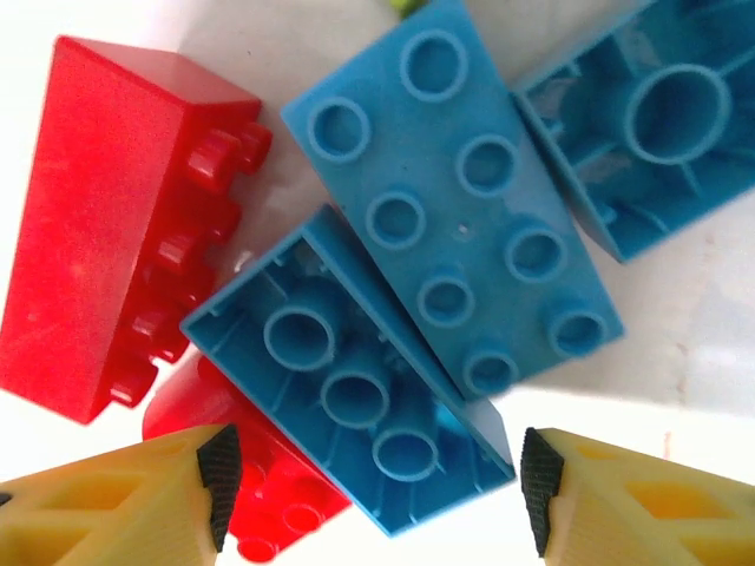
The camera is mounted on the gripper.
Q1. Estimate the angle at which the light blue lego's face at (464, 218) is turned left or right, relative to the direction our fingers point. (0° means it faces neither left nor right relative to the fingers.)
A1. 5° left

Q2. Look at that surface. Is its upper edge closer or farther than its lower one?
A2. closer

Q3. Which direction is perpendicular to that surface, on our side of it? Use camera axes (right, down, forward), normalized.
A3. x=-0.09, y=0.37, z=-0.93

